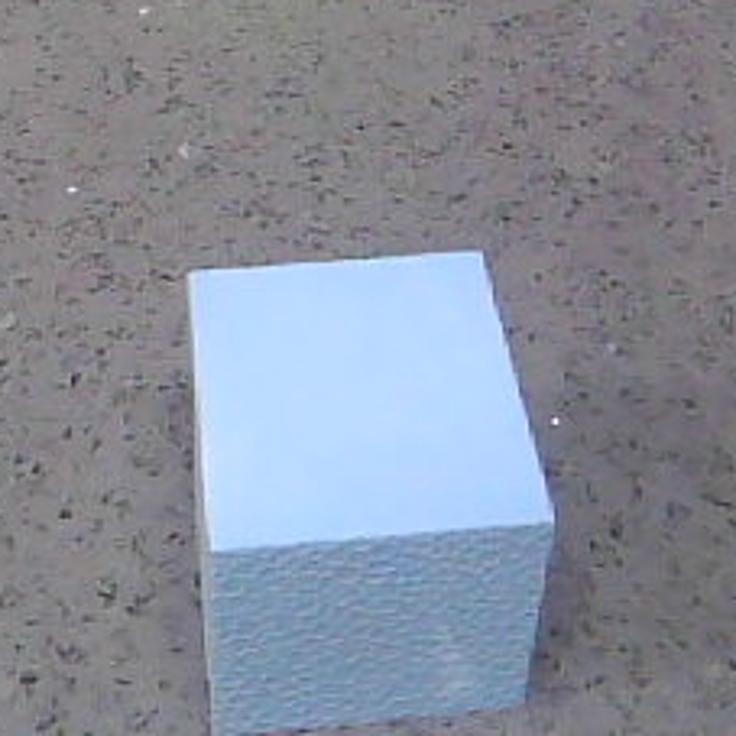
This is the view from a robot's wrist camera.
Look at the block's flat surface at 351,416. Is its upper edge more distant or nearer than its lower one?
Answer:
More distant
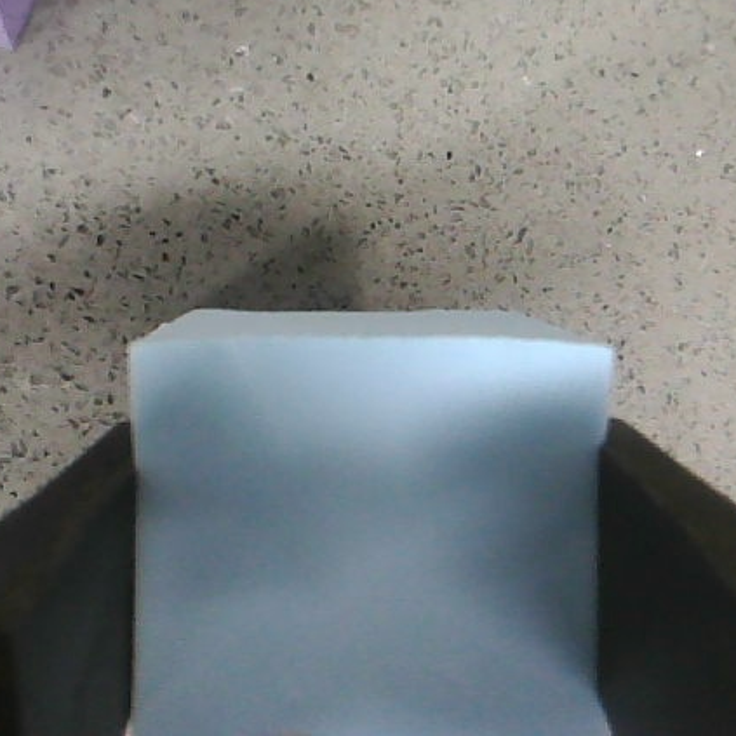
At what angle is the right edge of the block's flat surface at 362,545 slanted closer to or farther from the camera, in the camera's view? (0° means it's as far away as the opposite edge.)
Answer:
Farther by 5°
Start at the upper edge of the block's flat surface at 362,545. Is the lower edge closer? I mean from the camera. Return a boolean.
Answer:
False
